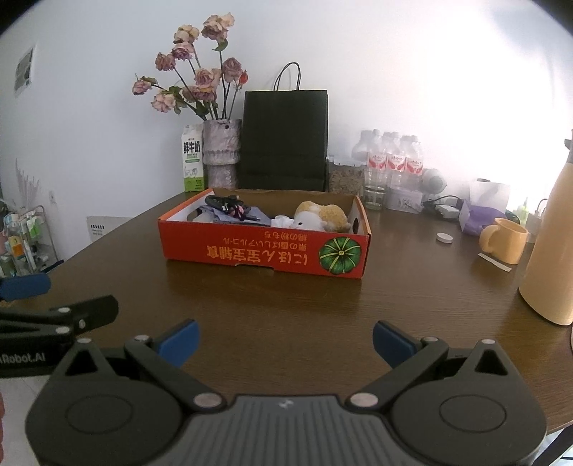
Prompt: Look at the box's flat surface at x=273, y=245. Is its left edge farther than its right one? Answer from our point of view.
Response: yep

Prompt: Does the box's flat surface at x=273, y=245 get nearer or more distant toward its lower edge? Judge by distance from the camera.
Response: more distant

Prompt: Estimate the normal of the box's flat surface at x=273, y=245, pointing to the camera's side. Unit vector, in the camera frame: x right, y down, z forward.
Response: [-0.15, 0.42, -0.89]

